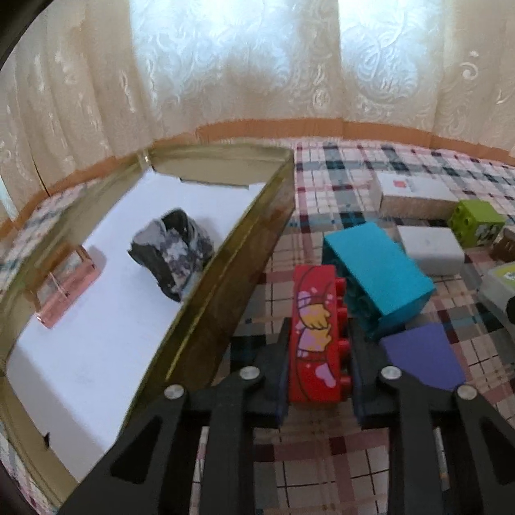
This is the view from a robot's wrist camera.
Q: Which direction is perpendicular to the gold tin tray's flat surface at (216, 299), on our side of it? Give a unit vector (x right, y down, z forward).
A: (0.91, 0.18, -0.38)
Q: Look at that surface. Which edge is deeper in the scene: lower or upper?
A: the lower edge
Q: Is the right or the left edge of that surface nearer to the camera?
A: the left edge
